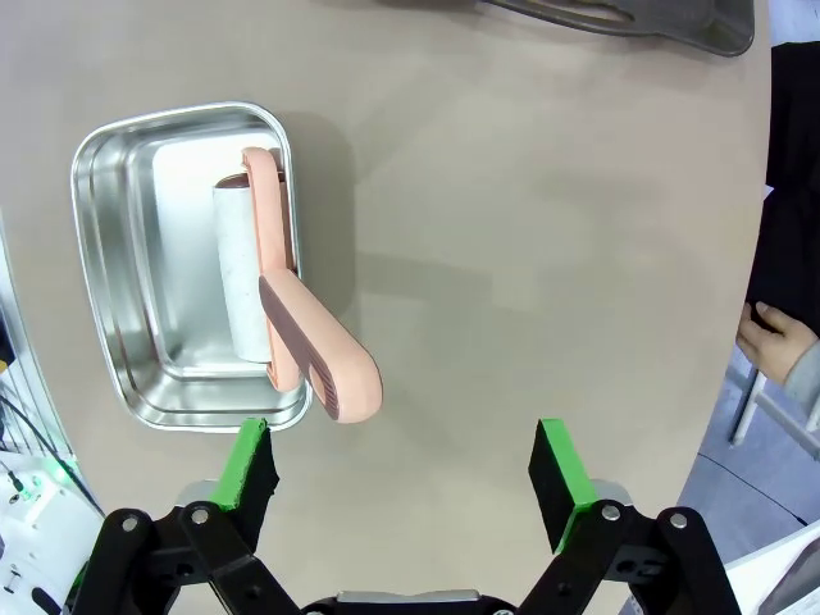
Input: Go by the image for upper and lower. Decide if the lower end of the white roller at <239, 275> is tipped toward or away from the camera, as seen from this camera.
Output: Away from the camera
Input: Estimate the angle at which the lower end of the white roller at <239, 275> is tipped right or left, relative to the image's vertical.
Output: Right by 8°
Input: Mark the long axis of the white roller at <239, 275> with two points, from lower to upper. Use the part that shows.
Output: <253, 364> and <229, 185>
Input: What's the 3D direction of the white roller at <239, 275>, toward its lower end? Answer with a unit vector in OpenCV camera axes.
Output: (0.01, 0.92, 0.38)
